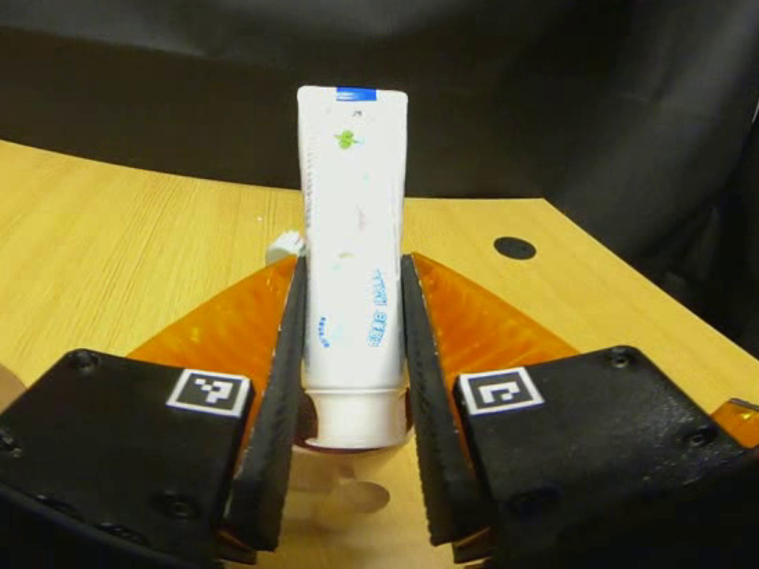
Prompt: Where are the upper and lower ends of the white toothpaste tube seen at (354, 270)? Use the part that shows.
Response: (354, 86) and (355, 449)

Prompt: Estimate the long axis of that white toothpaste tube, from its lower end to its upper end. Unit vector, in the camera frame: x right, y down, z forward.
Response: (-0.01, -1.00, -0.06)

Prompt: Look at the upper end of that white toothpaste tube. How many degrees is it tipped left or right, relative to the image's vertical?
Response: 0°

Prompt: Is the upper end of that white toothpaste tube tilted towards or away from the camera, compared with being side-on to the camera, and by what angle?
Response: towards by 2°

